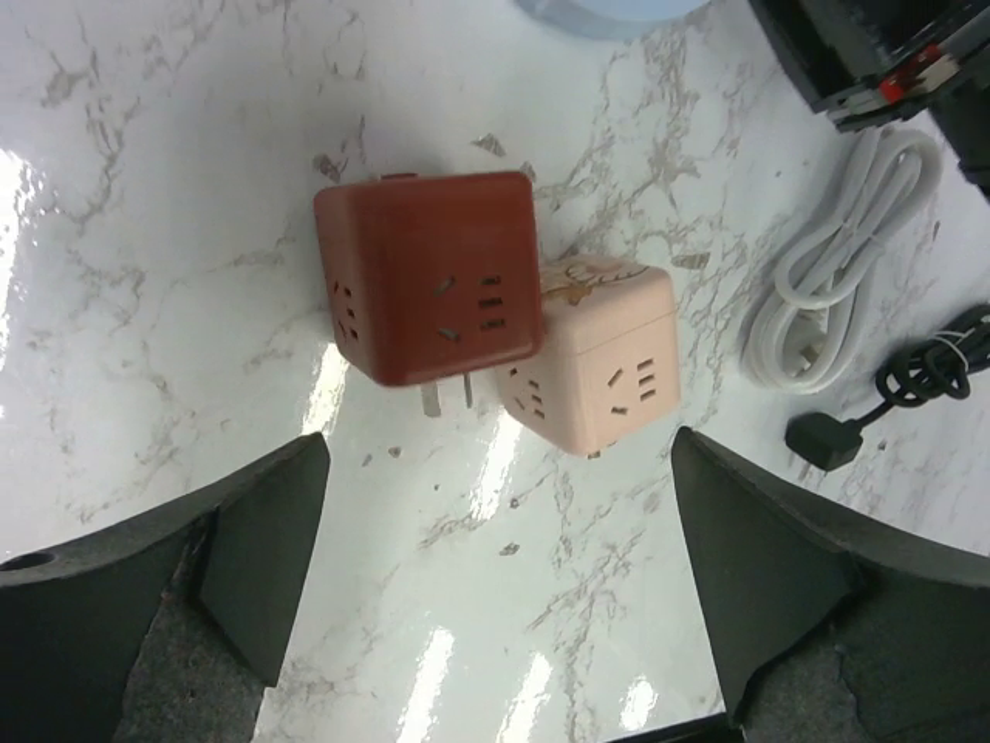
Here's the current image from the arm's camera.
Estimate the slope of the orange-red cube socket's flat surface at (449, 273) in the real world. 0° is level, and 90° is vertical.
3 degrees
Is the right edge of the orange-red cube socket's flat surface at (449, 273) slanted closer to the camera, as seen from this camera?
no
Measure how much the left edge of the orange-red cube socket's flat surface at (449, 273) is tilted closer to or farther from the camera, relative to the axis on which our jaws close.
closer to the camera by 30 degrees
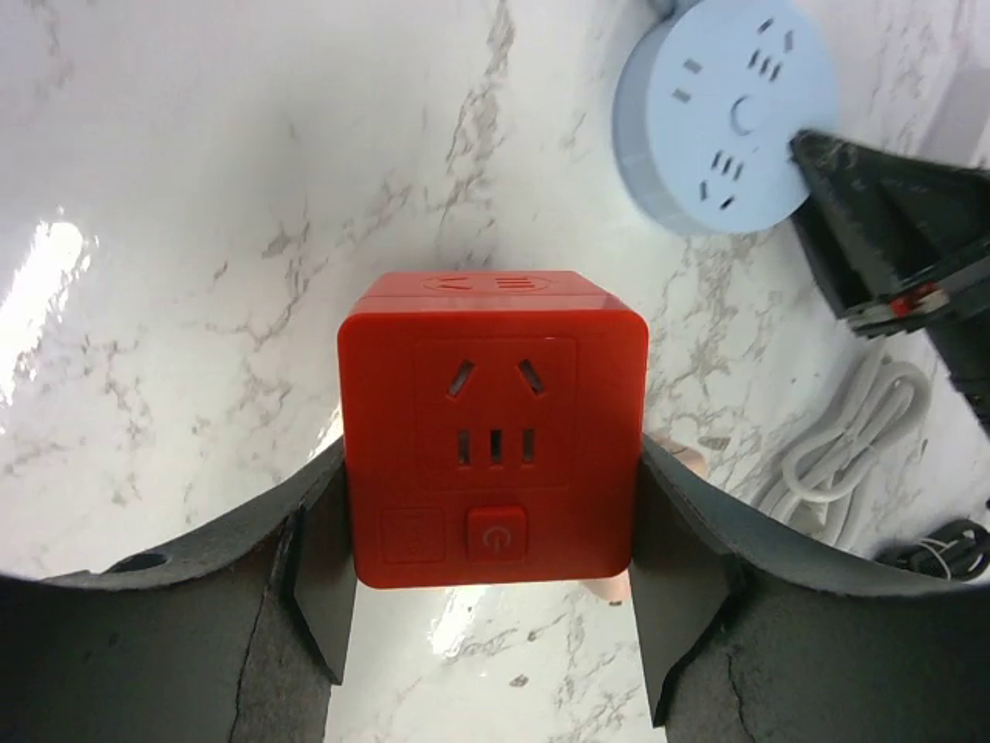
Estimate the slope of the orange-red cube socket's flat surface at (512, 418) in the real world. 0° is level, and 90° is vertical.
24 degrees
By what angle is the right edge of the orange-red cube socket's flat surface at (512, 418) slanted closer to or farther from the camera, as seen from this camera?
farther from the camera by 6 degrees
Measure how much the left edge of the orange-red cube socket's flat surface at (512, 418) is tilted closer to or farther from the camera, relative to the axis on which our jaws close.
closer to the camera by 5 degrees
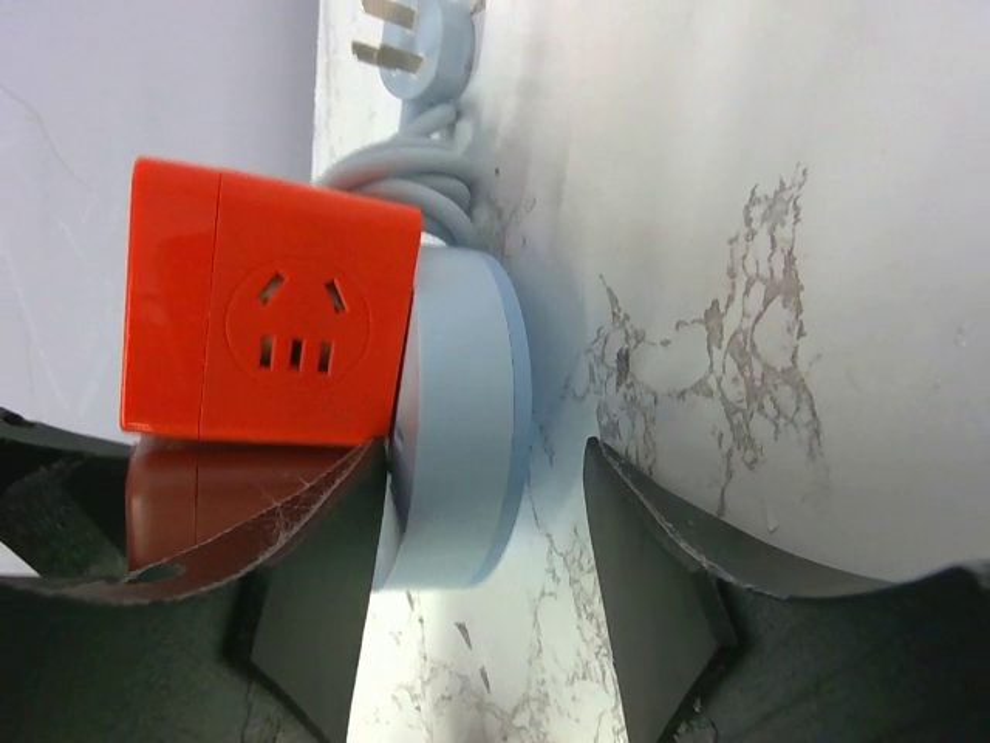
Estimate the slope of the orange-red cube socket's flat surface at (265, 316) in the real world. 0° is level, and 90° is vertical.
83 degrees
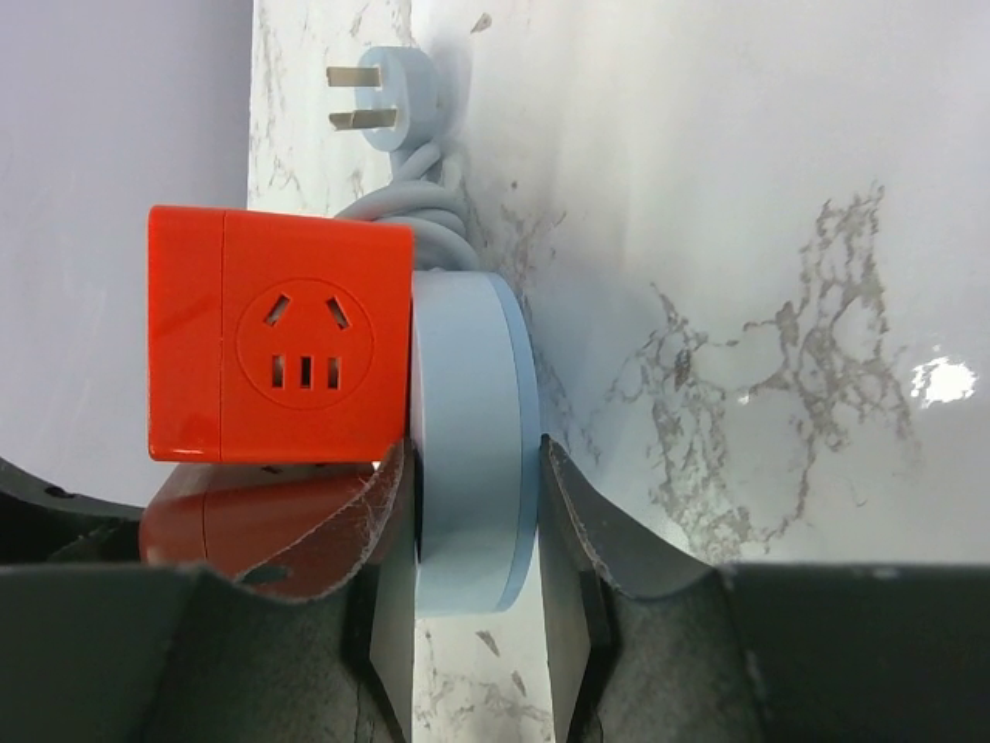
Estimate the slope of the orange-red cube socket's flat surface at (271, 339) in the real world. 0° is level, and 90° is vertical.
67 degrees
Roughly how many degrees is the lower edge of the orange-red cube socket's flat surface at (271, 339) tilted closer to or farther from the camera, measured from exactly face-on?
farther from the camera by 8 degrees
